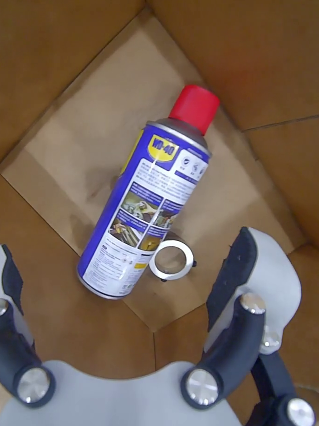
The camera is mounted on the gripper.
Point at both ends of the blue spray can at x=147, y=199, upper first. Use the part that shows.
x=209, y=91 and x=93, y=293

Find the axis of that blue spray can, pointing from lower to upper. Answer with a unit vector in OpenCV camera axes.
x=0.51, y=-0.84, z=-0.17

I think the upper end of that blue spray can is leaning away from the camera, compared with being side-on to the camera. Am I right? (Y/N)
N

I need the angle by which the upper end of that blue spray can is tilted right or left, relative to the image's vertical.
30 degrees right.

